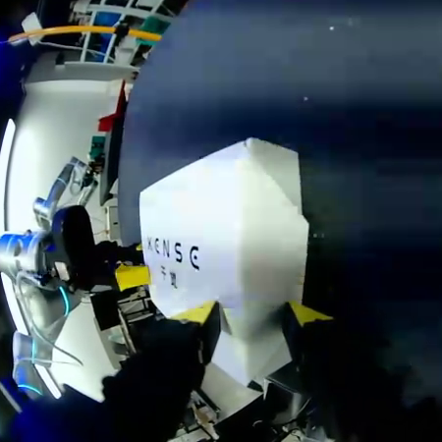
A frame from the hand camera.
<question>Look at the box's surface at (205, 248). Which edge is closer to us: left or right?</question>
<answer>right</answer>
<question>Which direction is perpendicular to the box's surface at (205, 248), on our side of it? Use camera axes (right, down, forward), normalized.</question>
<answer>(-0.82, 0.04, -0.57)</answer>
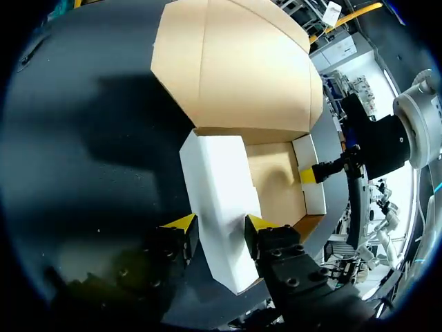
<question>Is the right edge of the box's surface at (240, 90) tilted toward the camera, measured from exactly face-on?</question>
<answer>nope</answer>
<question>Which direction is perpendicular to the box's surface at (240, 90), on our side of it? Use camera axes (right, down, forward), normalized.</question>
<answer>(0.53, 0.25, -0.81)</answer>
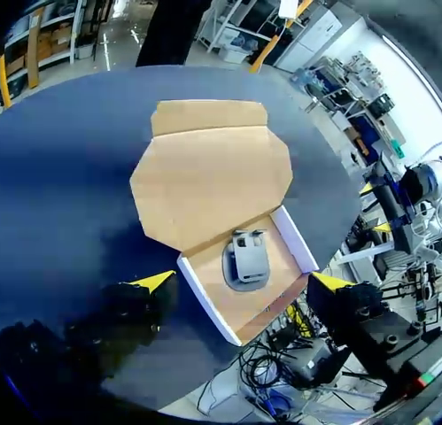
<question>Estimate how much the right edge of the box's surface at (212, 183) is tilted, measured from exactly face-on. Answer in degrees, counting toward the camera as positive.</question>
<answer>-32</answer>
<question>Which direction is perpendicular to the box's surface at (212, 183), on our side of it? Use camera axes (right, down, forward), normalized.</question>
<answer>(0.56, 0.10, -0.82)</answer>
